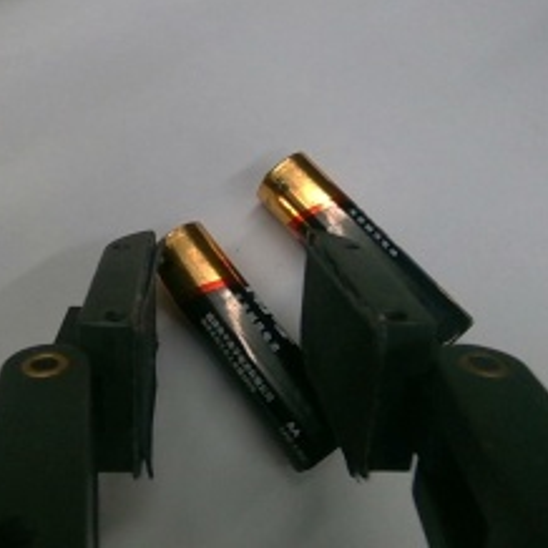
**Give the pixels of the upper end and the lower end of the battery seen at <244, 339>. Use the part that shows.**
<171, 232> and <325, 457>

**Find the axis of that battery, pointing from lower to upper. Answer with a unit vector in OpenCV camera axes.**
x=-0.58, y=-0.79, z=0.20

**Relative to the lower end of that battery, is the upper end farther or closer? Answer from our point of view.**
farther

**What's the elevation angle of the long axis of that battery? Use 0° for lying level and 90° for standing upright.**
0°

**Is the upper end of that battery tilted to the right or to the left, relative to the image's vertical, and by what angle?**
to the left by 34°

